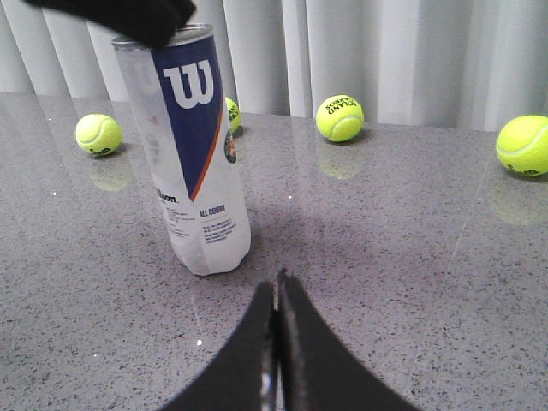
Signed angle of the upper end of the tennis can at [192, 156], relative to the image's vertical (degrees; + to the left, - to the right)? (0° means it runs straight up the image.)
14

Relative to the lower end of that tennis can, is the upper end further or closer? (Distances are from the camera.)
closer

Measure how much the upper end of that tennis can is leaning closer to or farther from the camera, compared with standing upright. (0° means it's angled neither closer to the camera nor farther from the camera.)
closer to the camera by 3°

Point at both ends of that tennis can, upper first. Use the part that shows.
[160, 28] and [221, 273]

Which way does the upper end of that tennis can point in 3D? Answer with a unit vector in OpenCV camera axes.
(-0.11, -0.82, -0.56)

